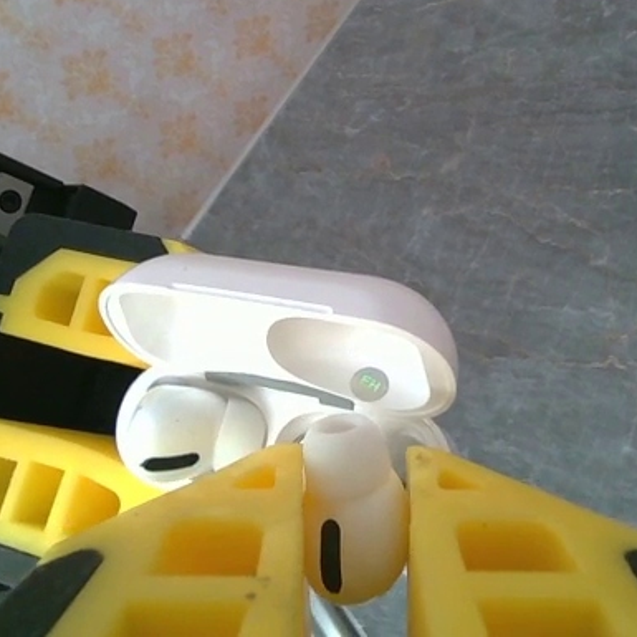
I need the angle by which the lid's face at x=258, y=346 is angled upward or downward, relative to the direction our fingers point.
11° downward
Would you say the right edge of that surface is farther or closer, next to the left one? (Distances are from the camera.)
closer
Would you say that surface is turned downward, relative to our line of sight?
yes
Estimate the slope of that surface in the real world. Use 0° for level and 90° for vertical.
61°
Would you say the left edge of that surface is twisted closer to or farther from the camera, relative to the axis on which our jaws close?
farther from the camera
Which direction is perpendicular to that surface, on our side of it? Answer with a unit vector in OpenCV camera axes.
[-0.34, 0.67, -0.66]
